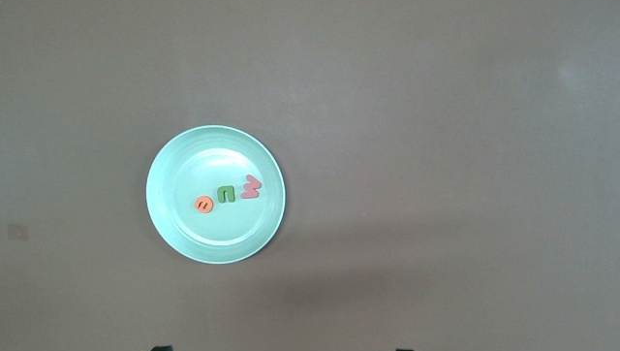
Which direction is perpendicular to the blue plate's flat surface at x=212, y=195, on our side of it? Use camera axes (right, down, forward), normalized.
[-0.01, 0.01, -1.00]

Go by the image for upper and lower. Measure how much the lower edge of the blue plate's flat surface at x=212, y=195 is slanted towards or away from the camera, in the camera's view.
4° away

